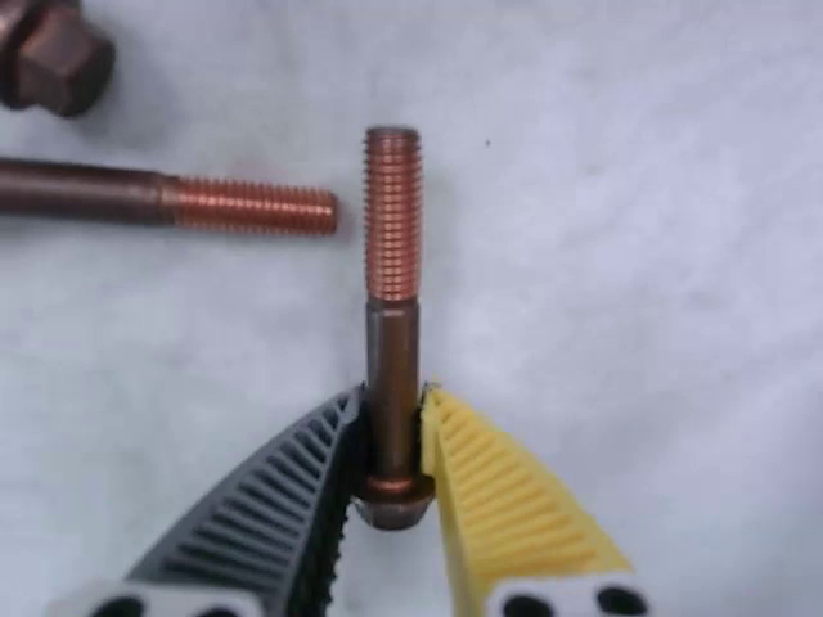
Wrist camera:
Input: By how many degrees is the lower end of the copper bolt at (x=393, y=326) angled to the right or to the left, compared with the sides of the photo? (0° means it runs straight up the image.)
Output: 1° to the right
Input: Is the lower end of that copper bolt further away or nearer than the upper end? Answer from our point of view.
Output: further away
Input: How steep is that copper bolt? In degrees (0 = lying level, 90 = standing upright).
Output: 2°
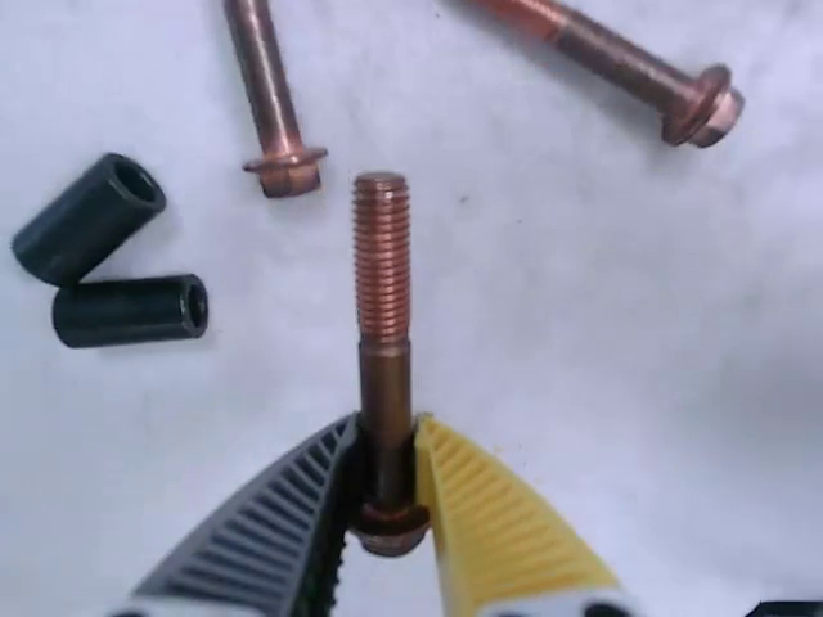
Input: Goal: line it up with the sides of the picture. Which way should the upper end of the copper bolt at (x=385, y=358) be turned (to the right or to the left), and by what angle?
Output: turn it 2° to the right
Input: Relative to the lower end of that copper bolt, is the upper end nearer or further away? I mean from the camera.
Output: nearer
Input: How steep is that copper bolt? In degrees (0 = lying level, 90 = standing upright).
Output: 13°
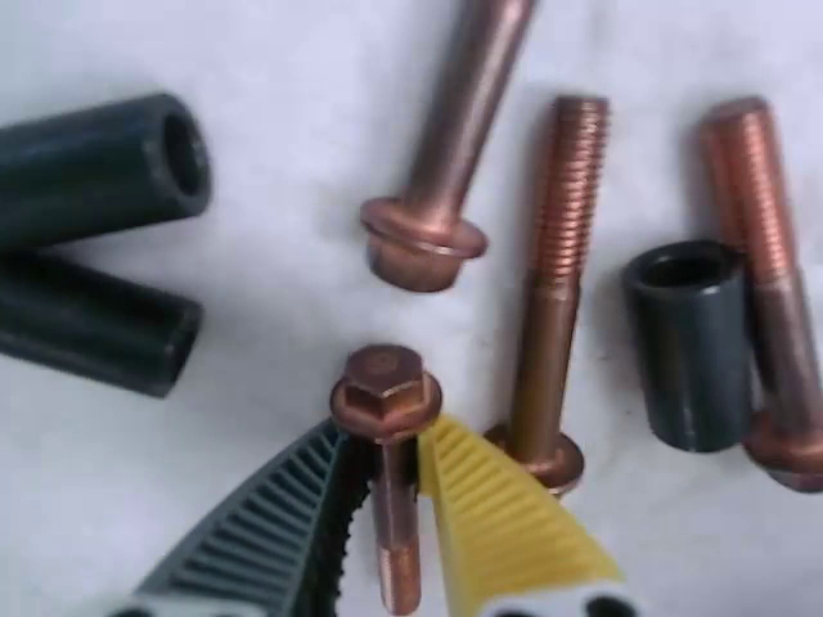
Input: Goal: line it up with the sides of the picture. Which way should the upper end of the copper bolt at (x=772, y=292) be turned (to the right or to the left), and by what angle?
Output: turn it 8° to the right
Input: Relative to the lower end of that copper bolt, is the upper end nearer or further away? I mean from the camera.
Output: nearer
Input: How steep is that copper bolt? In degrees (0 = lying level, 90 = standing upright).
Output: 6°
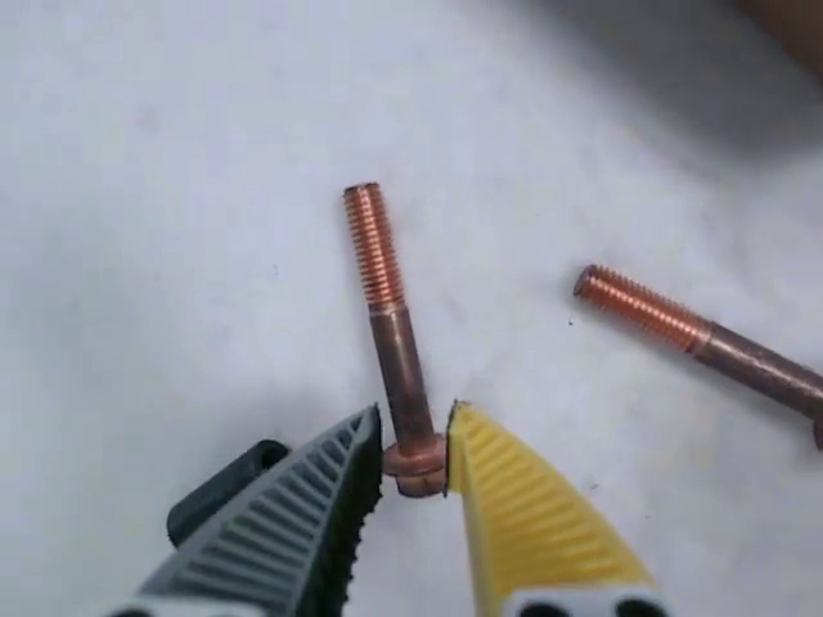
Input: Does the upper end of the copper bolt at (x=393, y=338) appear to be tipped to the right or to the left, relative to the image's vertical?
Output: to the left
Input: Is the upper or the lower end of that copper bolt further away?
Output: the lower end
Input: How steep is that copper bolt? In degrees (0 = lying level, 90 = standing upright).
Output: 6°
